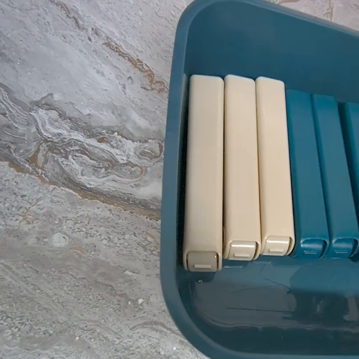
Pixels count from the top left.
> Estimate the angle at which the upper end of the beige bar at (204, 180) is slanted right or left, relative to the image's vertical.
1 deg right
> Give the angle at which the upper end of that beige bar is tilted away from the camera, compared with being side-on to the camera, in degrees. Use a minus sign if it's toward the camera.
29
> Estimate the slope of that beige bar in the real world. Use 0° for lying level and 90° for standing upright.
1 deg
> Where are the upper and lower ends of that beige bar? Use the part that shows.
(206, 75) and (201, 271)
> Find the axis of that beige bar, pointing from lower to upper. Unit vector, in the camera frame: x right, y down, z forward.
(0.07, -0.89, 0.45)
